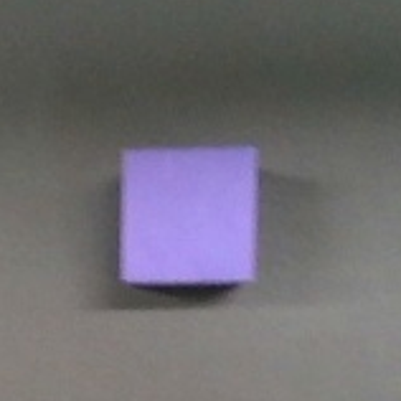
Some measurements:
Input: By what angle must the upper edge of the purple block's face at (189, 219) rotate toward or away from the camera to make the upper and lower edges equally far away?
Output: Turn it toward the camera by 5°
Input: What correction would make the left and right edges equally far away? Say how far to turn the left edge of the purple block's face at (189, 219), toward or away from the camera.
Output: 0°
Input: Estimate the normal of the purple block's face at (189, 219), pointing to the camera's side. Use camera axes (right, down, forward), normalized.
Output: (0.01, -0.10, -1.00)
